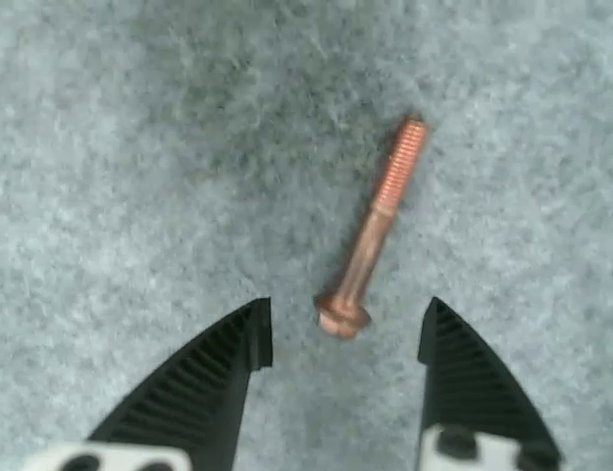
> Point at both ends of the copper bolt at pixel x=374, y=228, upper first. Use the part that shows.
x=420, y=118 and x=331, y=334
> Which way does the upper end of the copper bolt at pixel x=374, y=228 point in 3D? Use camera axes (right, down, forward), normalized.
[0.33, -0.91, -0.26]
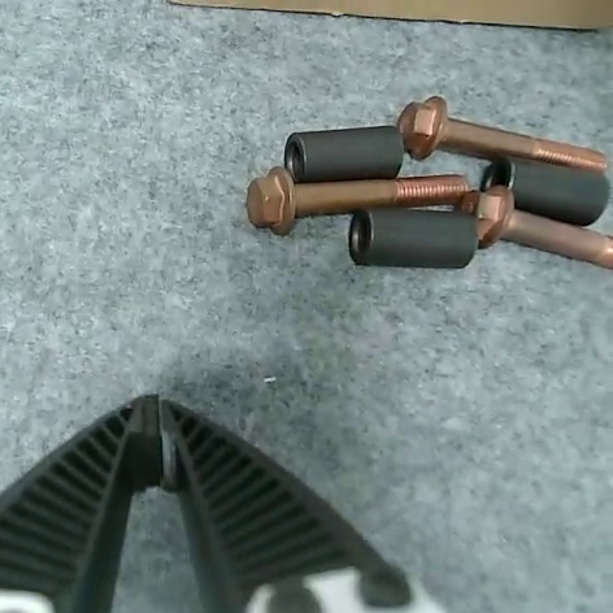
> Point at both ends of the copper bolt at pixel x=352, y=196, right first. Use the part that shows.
x=469, y=186 and x=247, y=206
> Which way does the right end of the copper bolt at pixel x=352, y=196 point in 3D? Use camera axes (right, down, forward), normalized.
[0.88, -0.13, 0.45]
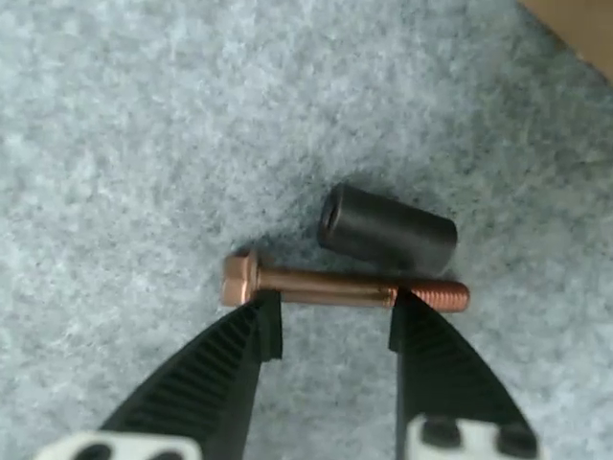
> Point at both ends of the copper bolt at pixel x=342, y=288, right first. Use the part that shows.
x=468, y=298 and x=222, y=279
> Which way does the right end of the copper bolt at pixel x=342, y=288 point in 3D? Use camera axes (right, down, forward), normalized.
[0.98, 0.10, 0.17]
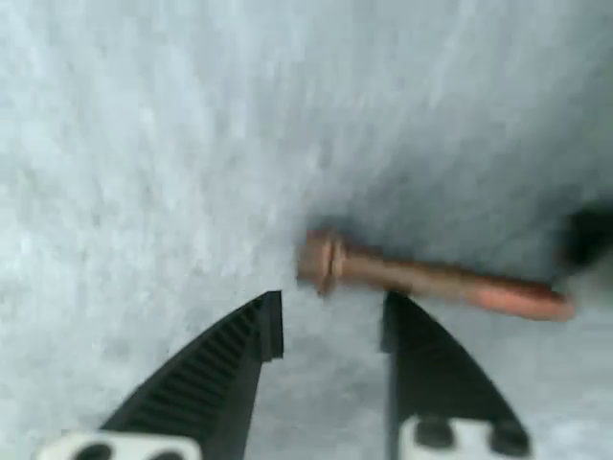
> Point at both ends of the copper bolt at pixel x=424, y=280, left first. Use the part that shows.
x=299, y=257 and x=574, y=307
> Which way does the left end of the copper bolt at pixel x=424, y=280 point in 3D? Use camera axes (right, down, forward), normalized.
[-0.98, -0.18, 0.04]
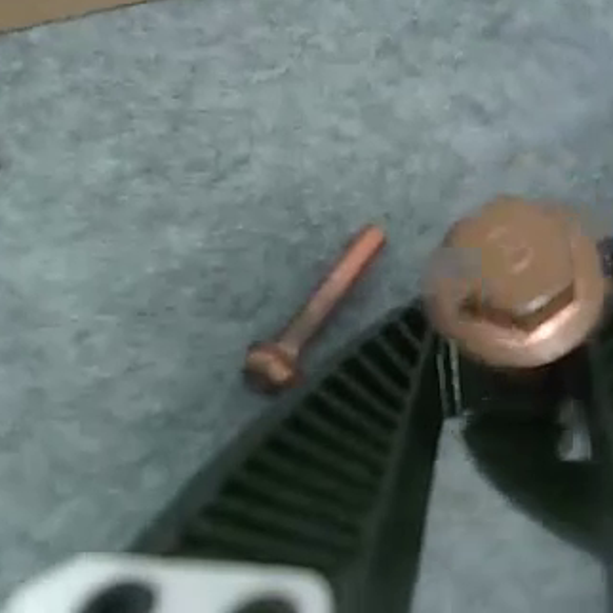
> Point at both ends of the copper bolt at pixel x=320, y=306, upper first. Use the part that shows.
x=379, y=229 and x=256, y=388
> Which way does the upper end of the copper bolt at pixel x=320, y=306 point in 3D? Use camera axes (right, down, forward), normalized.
[0.52, -0.68, 0.52]
